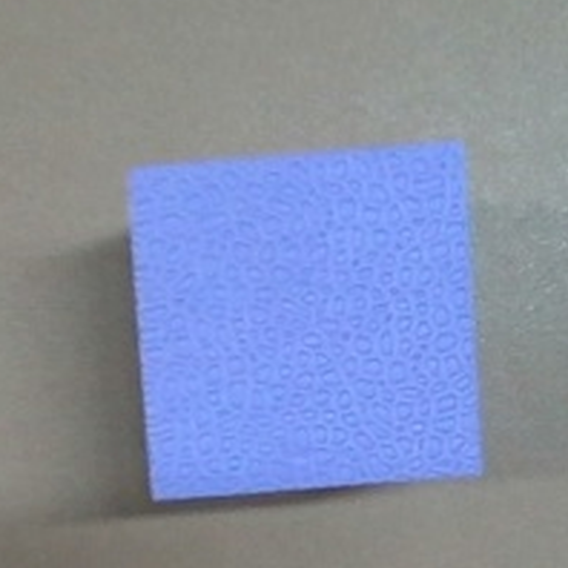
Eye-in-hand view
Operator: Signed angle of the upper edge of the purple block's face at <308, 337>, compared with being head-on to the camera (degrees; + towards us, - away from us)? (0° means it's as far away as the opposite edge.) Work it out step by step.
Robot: Normal (right, down, forward): x=0.04, y=-0.11, z=-0.99
Result: -4
